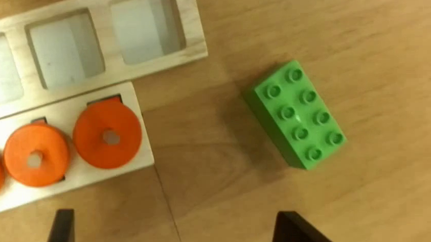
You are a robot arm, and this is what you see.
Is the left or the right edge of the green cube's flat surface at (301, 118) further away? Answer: The right edge.
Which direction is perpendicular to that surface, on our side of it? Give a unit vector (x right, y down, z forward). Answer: x=0.37, y=-0.03, z=-0.93
